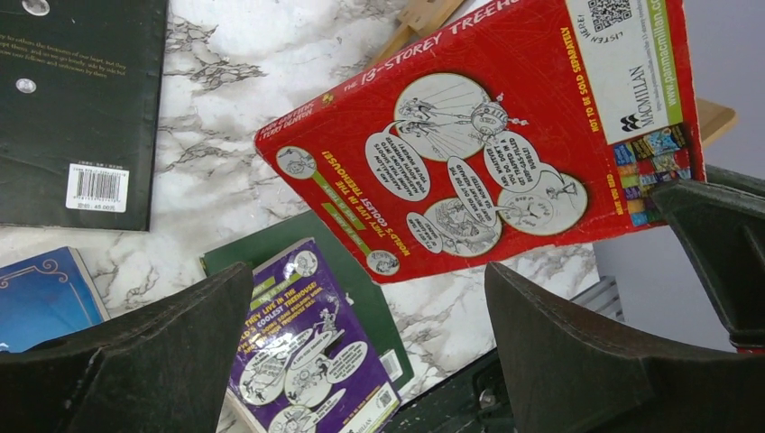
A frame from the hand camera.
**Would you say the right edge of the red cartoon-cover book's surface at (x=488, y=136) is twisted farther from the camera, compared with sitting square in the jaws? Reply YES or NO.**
NO

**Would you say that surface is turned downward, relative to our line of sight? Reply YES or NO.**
YES

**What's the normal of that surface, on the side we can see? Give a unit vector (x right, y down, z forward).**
[-0.22, 0.68, -0.70]

